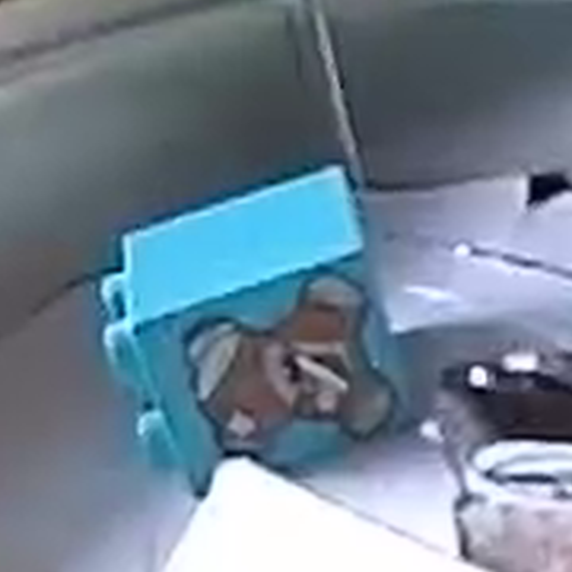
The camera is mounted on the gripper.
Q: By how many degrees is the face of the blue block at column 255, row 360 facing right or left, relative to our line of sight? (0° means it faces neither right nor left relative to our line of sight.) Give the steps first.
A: Normal (right, down, forward): x=0.07, y=0.38, z=-0.92
Result: right by 4 degrees
